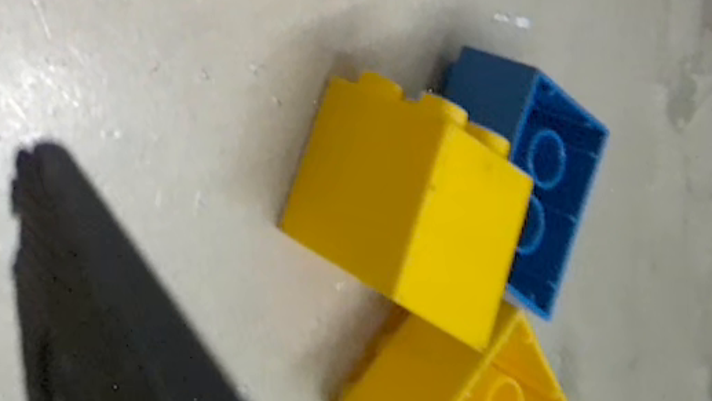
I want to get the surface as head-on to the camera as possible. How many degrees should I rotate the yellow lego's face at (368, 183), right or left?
Turn it right by 32 degrees.
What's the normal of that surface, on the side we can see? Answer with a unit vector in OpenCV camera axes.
(-0.51, -0.25, -0.82)
